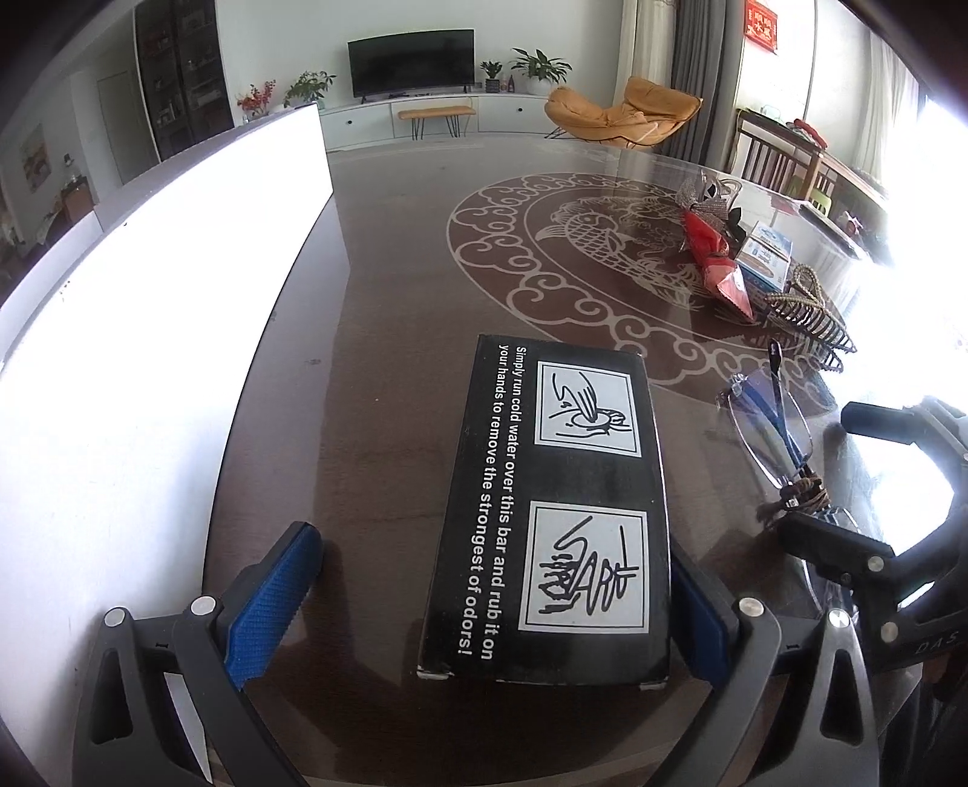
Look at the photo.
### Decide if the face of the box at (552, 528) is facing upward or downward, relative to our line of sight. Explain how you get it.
Normal (right, down, forward): (0.03, -0.63, -0.78)
Result: up

